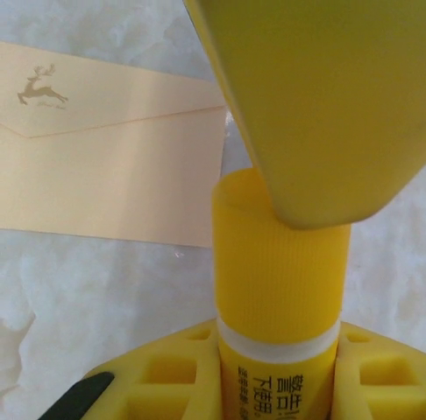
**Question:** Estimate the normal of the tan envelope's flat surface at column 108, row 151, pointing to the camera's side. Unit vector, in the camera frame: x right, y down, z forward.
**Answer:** (0.08, -0.17, -0.98)

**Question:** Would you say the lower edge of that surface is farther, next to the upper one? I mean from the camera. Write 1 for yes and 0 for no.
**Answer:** 0

